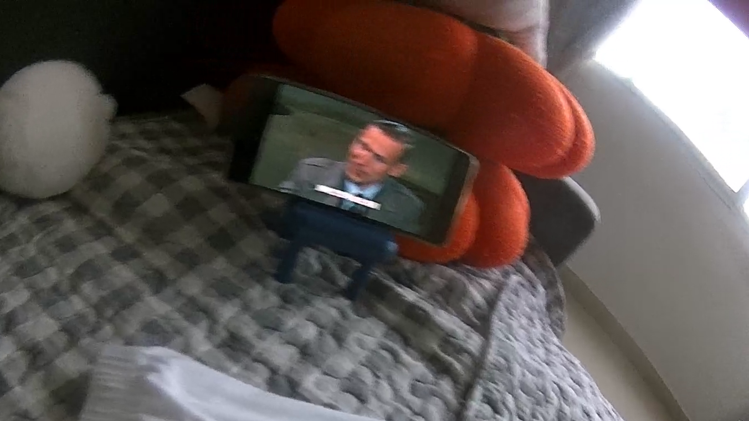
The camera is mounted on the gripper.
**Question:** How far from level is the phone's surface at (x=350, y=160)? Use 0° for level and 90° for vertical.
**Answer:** 64°.

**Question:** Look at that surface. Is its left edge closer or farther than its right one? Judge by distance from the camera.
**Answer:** Closer.

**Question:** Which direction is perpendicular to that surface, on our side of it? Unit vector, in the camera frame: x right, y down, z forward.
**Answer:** [0.32, 0.09, -0.94]

